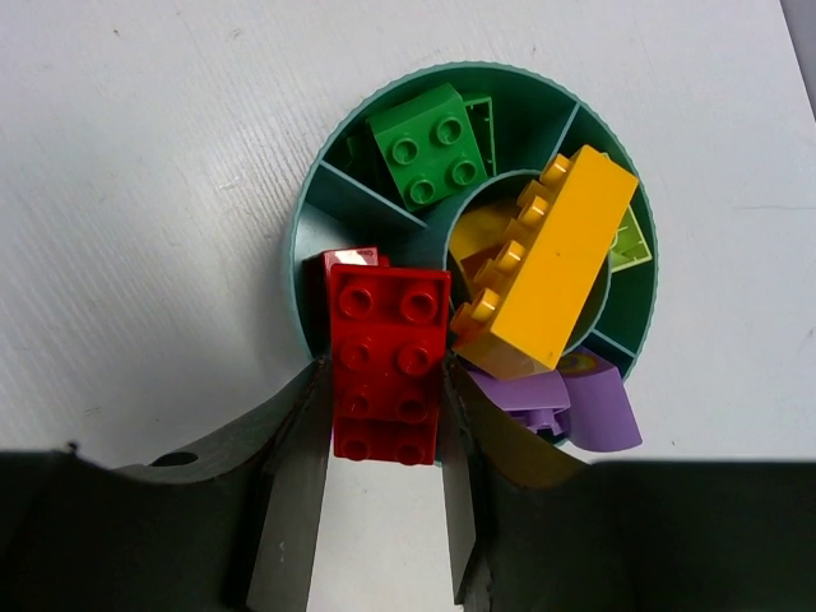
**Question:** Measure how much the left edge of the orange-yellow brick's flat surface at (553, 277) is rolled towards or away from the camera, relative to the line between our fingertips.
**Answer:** towards by 20 deg

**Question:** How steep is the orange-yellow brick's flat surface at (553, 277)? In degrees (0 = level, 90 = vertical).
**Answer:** 8 deg

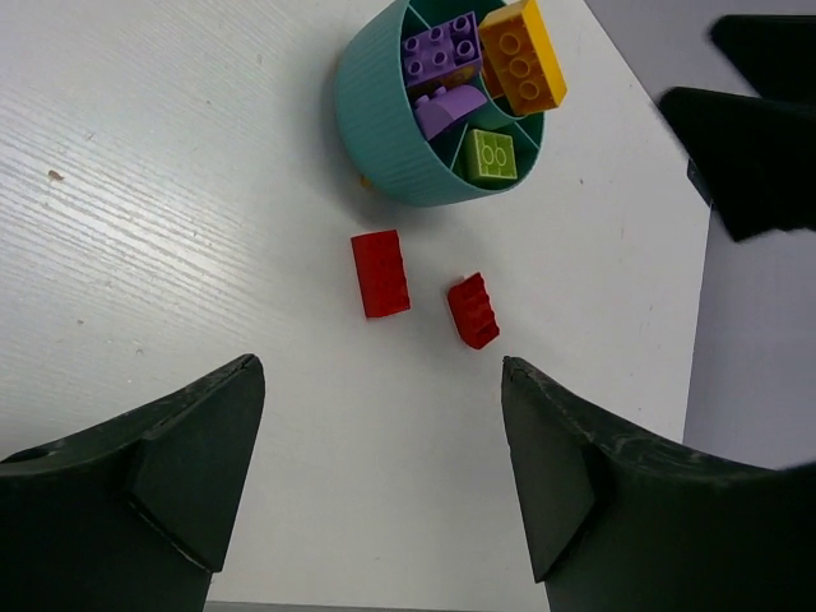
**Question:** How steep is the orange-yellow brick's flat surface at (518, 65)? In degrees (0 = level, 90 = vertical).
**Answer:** 85 deg

